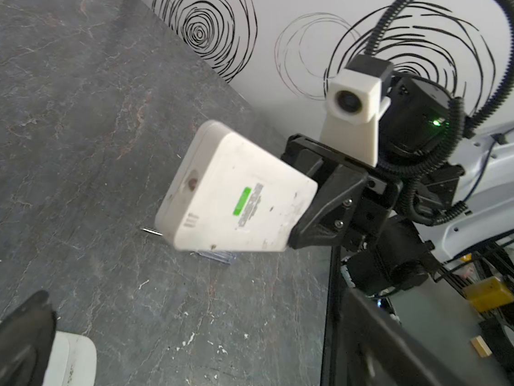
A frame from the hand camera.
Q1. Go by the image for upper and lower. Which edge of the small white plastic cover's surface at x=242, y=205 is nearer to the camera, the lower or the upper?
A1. upper

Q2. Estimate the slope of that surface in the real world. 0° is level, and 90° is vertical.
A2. 59 degrees

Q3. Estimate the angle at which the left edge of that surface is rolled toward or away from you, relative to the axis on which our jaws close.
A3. toward by 42 degrees

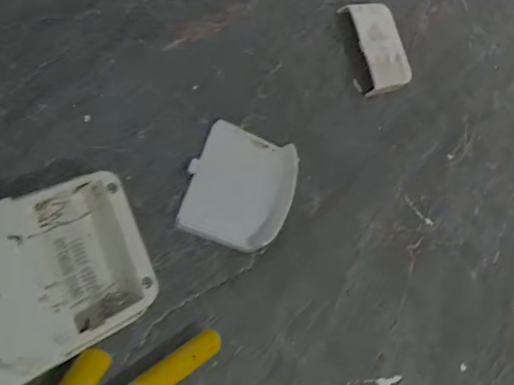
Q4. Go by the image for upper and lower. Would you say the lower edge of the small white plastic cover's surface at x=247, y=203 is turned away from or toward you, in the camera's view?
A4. toward

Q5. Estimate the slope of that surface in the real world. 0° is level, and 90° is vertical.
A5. 2 degrees

